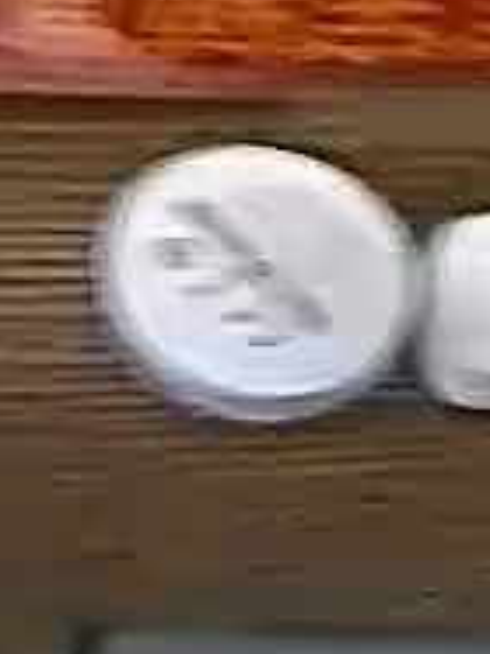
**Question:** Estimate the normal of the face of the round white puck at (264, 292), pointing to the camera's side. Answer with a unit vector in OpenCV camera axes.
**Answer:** (0.13, -0.51, -0.85)

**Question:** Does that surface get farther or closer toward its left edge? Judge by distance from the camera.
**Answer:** Closer.

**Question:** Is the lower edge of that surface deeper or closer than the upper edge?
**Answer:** Closer.

